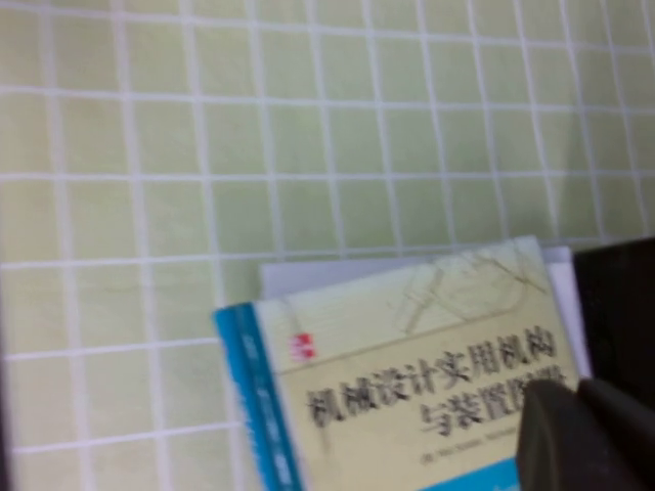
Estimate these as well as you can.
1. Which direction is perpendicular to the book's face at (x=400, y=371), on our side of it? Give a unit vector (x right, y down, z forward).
[0.28, -0.23, -0.93]
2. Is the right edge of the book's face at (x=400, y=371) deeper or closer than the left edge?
Deeper.
